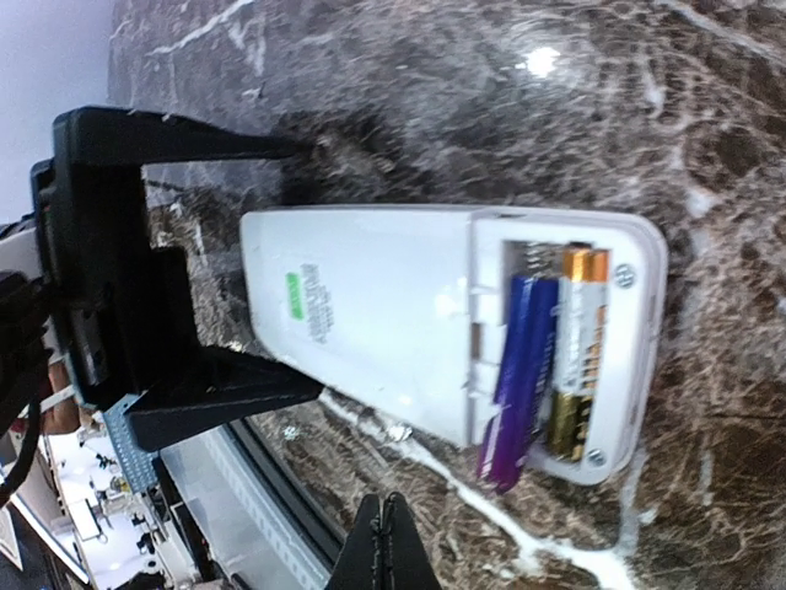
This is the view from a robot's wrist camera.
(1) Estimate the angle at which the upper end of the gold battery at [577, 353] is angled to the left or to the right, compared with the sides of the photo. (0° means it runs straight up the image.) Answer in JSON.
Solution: {"direction": "right", "degrees": 6}
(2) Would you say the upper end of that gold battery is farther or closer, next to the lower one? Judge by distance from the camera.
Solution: closer
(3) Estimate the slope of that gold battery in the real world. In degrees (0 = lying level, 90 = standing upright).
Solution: 1°
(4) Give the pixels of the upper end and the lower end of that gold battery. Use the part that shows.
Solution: [585, 246] and [562, 460]
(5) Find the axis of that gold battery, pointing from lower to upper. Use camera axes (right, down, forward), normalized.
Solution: [-0.04, -0.97, -0.23]
